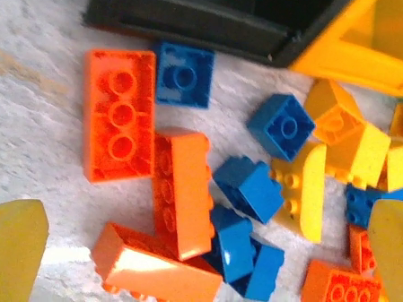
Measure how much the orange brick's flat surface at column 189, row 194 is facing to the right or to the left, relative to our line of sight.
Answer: 28° right
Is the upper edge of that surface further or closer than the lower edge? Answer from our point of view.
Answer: closer
